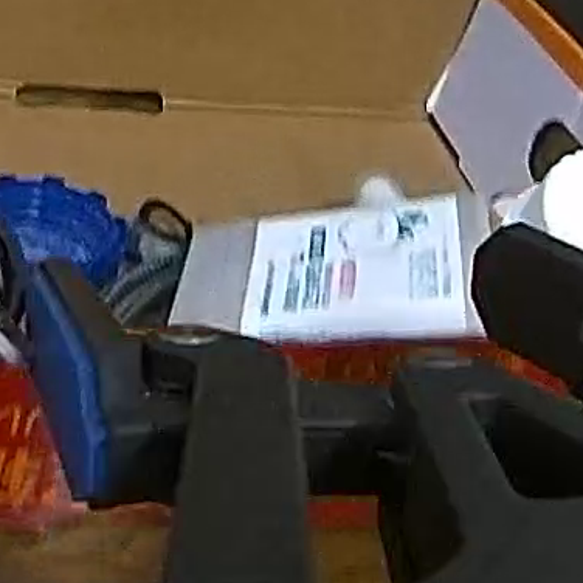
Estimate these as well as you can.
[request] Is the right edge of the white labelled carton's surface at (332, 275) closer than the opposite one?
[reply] Yes.
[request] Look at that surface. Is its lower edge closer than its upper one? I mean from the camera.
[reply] Yes.
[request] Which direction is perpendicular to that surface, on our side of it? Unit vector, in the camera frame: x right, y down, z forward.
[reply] [-0.16, -0.81, -0.56]
